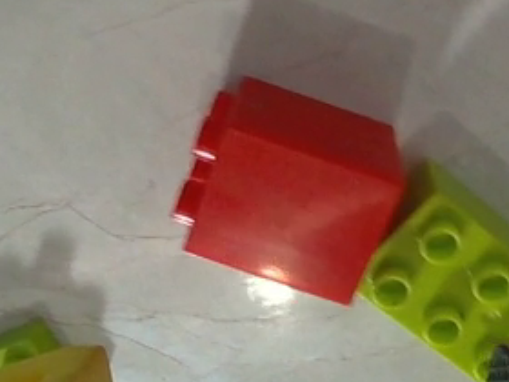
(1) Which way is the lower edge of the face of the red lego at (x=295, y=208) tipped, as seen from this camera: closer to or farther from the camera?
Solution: farther
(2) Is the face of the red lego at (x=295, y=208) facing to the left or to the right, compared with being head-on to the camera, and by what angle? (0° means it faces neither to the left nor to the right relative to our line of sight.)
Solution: left by 3 deg
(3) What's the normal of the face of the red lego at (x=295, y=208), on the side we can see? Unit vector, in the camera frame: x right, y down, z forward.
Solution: [-0.10, 0.45, -0.89]
